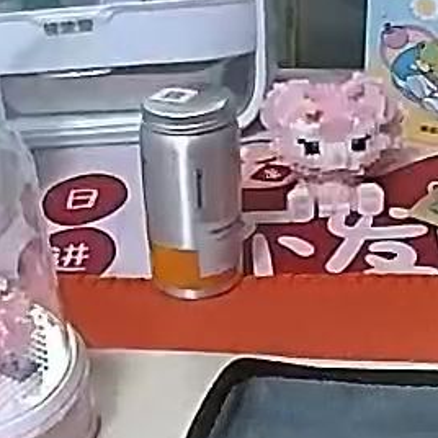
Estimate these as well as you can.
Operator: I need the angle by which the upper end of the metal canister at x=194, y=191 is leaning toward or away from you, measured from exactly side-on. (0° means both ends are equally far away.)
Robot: toward by 25°
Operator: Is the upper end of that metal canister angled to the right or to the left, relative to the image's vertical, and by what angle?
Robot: left by 4°
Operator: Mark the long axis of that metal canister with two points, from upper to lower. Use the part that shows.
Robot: x=186, y=86 and x=201, y=297
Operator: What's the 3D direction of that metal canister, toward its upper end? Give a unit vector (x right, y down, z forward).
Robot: (-0.06, -0.90, -0.44)
